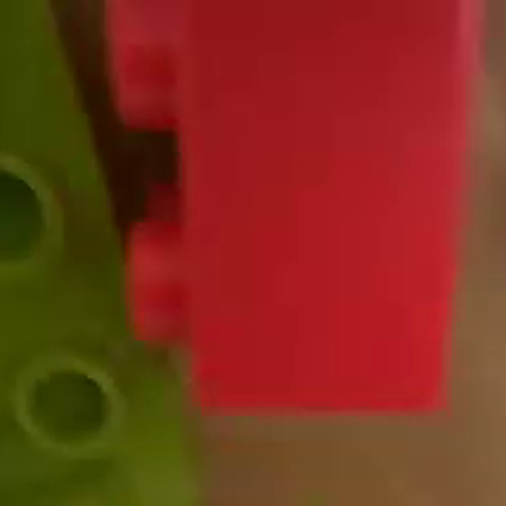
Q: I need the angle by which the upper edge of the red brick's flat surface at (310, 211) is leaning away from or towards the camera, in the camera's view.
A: 10 degrees towards.
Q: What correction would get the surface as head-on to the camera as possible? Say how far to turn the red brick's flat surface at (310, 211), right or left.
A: Turn it 4 degrees left.
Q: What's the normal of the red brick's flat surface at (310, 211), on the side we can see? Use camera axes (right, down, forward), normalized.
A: [0.01, 0.21, -0.98]
